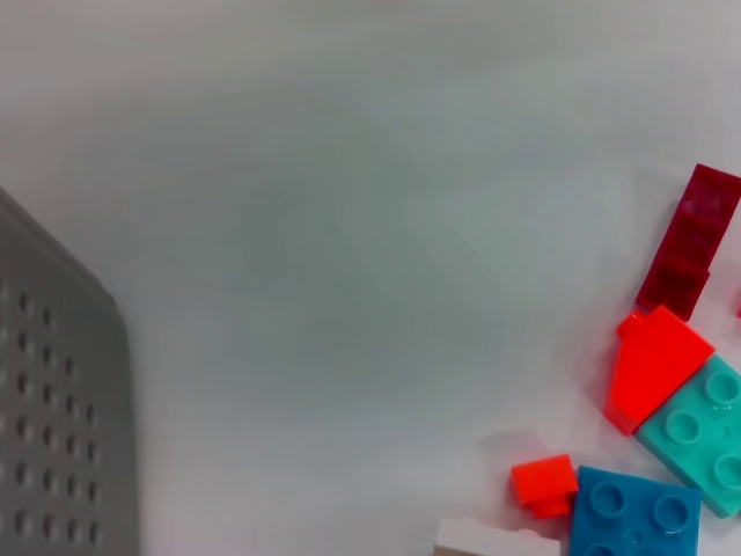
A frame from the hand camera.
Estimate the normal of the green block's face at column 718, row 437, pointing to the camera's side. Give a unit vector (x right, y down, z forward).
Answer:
(-0.15, -0.38, -0.91)
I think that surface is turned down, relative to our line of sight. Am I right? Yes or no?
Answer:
no
